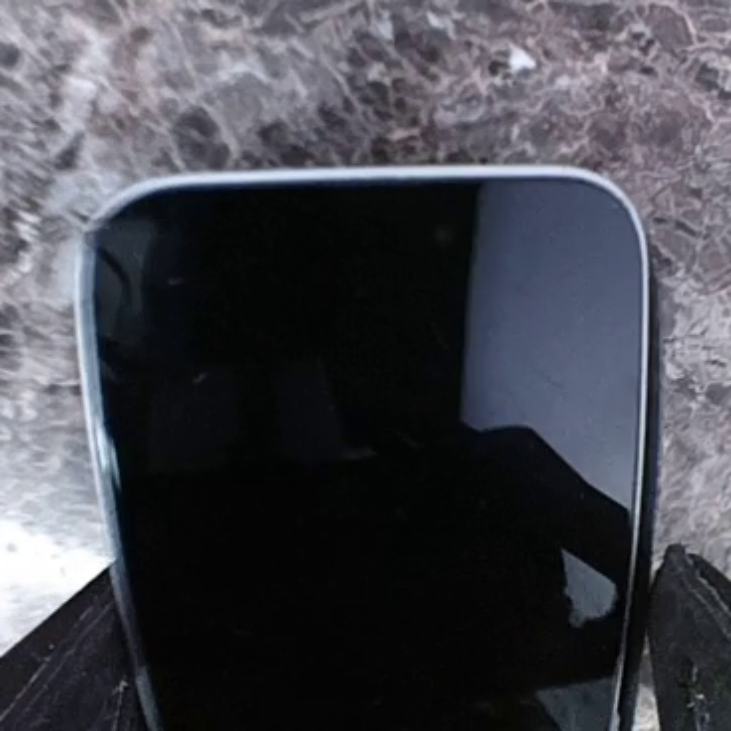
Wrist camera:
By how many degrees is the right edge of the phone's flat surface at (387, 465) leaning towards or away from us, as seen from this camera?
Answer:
6° away
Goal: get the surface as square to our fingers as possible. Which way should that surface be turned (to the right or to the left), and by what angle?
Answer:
turn it 9° left
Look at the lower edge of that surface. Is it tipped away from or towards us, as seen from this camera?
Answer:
away
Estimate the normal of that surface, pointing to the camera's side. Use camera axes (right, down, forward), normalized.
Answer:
[0.07, 0.12, -0.99]
